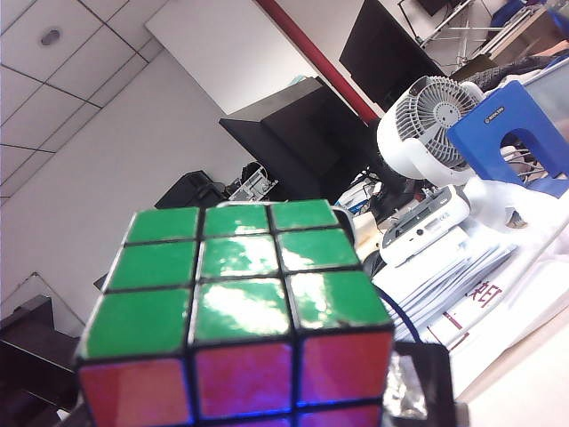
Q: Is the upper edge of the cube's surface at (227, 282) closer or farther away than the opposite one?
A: farther away
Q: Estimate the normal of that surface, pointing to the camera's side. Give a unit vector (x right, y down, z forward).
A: (0.01, -0.88, -0.48)
